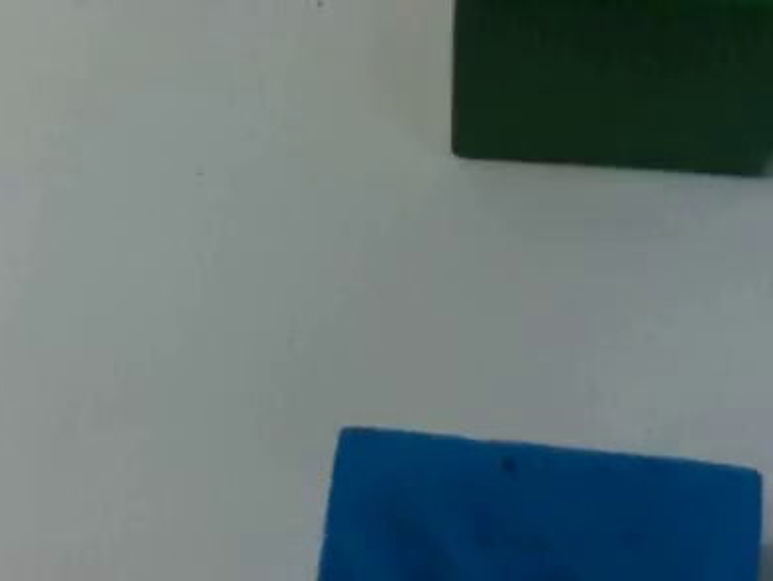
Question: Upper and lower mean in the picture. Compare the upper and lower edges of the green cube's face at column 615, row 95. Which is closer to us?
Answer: Upper.

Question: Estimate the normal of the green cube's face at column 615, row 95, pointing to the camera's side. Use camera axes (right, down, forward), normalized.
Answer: [-0.17, 0.89, -0.43]

